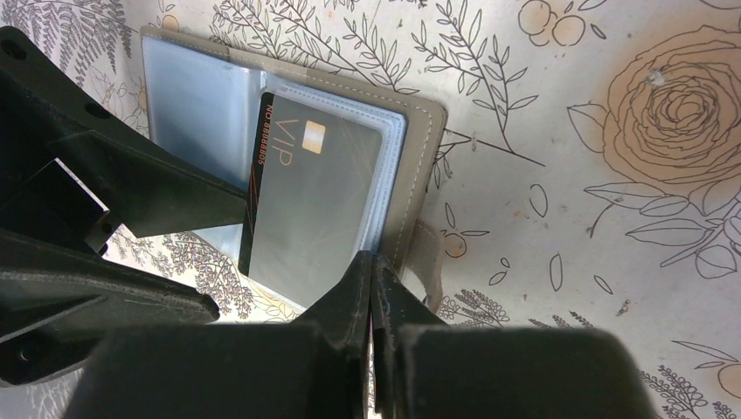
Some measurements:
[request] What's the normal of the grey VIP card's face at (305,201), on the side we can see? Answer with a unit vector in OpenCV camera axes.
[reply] x=-0.42, y=0.26, z=-0.87
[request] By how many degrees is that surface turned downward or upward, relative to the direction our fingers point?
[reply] 33 degrees up
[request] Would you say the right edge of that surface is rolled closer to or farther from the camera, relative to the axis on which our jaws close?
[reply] Closer
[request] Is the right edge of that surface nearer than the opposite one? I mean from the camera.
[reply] Yes
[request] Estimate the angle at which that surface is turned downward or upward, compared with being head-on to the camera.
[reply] 17 degrees down
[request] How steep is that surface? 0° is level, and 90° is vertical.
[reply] 5 degrees
